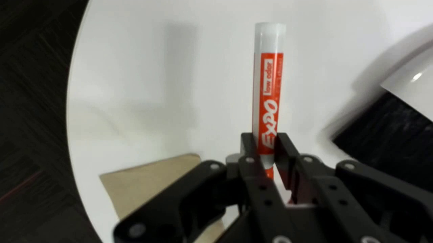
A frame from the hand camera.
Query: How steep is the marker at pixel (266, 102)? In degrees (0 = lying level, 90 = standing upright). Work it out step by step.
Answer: Ends: upper (269, 22); lower (263, 177)
Axis, lower to upper (right, down, forward): x=-0.03, y=-0.94, z=-0.33
Up: x=0.01, y=0.37, z=-0.93
Result: 3°
